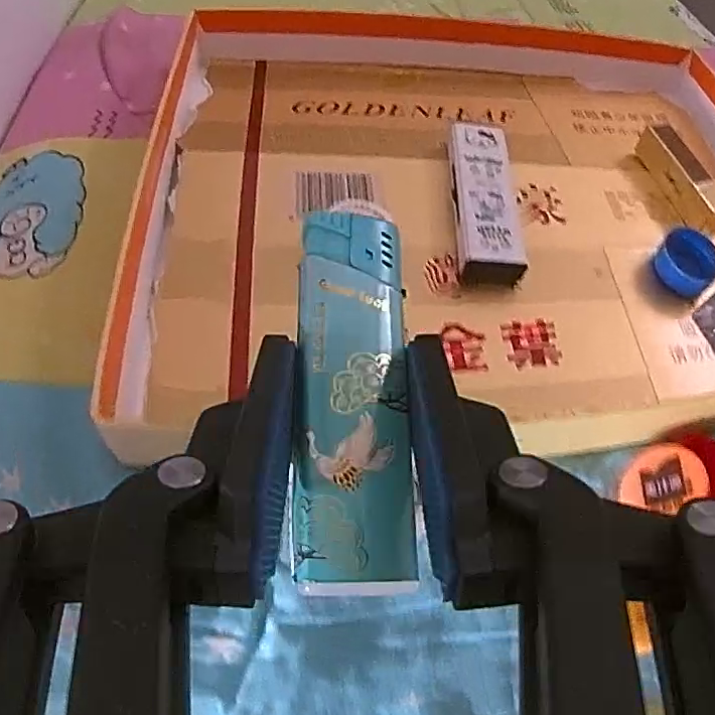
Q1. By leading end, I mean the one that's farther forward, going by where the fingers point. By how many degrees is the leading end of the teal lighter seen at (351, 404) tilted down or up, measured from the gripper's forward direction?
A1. 41° up

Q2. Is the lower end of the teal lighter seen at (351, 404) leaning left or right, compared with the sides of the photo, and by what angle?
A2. 1° right

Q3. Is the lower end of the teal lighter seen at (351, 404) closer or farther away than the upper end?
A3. closer

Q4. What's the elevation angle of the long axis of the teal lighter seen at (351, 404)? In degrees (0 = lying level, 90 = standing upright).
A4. 13°

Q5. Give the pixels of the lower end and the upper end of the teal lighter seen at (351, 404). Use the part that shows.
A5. (356, 595) and (347, 210)

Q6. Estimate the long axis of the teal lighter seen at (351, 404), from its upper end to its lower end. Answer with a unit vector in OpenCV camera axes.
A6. (0.03, 0.95, -0.31)

